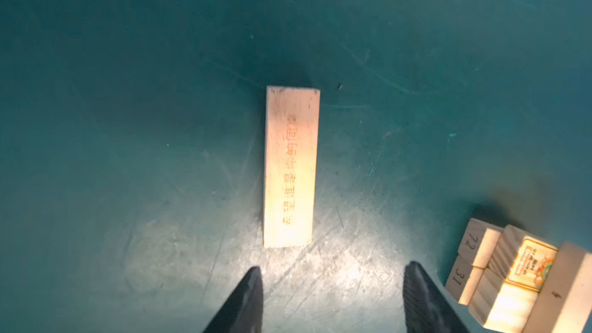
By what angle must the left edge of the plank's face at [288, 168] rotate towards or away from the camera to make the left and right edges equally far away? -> Turn it away from the camera by 8°.
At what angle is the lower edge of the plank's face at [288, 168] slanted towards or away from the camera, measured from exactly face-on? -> Away by 18°.
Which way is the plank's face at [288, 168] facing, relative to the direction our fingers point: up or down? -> Up.
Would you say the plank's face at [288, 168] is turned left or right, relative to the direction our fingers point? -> Right.
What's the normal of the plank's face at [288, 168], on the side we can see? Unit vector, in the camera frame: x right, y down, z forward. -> (0.16, 0.30, -0.94)
